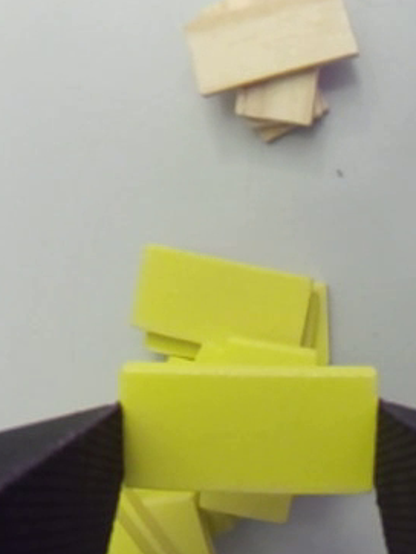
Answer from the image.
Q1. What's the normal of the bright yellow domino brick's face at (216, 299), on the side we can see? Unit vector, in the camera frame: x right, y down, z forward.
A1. (-0.19, 0.02, -0.98)

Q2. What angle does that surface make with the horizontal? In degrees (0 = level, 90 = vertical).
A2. 3°

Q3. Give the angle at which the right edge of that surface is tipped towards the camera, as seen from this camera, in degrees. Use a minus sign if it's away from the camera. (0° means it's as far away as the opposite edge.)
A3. 10

